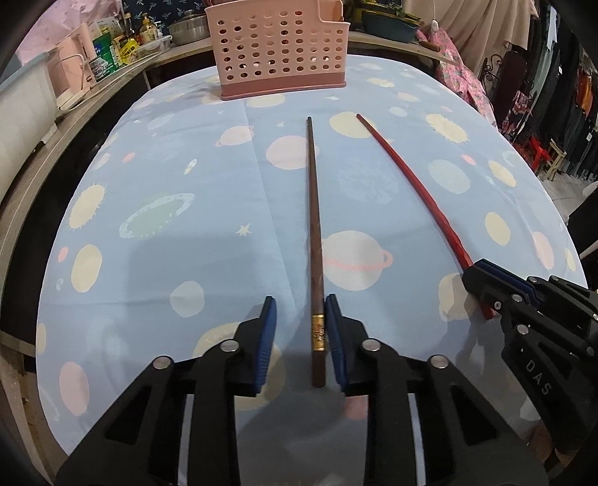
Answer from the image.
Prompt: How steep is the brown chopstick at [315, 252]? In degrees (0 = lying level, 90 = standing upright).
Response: 1°.

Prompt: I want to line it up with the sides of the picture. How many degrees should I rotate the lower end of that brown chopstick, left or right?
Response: Turn it left by 2°.

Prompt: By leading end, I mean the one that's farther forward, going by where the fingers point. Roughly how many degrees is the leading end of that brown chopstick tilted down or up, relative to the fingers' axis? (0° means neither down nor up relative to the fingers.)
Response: Up by 44°.

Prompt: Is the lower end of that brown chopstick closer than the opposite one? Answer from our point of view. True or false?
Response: True.

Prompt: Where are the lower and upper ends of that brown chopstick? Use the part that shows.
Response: [319, 387] and [308, 117]

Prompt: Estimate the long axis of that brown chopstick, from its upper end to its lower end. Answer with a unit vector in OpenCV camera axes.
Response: [0.00, 0.86, -0.51]

